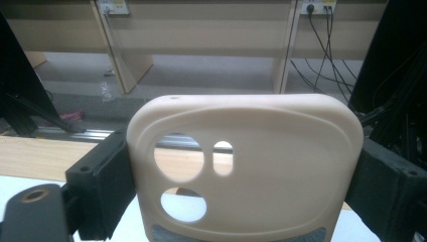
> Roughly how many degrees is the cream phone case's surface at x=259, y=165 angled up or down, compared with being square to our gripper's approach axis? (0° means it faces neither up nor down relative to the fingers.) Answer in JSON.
{"direction": "down", "degrees": 2}
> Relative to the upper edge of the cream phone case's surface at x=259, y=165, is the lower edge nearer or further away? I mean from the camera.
further away
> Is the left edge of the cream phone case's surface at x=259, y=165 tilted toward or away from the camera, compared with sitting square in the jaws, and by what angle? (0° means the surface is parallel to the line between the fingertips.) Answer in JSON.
{"direction": "away", "degrees": 4}
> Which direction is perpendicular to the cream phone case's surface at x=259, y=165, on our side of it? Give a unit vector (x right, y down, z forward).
(-0.06, 0.33, -0.94)
